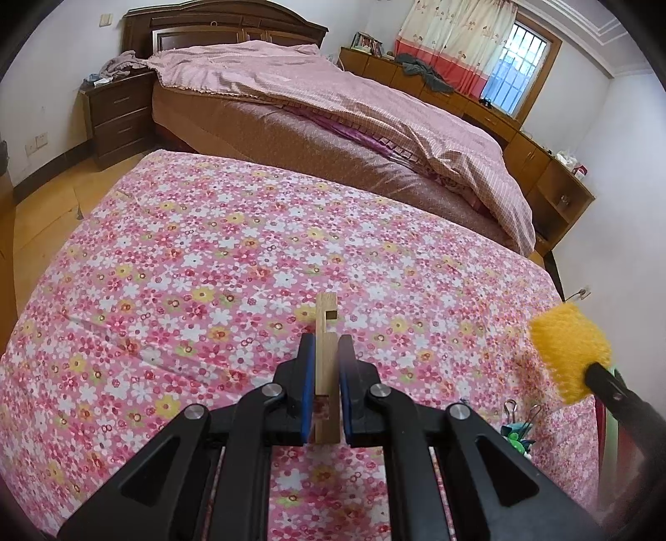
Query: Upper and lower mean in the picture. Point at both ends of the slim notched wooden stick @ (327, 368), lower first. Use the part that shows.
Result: (333, 443) and (322, 292)
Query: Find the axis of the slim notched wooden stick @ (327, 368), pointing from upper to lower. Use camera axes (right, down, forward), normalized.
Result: [0.08, 0.74, -0.67]
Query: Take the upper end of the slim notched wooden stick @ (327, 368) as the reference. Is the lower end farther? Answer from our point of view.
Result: no
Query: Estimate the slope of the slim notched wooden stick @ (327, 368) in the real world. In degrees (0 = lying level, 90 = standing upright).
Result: 2 degrees
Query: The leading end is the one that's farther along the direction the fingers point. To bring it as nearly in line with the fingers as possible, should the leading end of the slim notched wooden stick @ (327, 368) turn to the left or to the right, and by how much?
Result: turn it to the right by 4 degrees
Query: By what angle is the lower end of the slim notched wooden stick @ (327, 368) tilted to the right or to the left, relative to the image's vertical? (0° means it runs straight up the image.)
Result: to the right by 4 degrees
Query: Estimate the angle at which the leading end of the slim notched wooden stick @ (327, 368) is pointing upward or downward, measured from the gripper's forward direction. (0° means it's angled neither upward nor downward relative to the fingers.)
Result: upward by 34 degrees
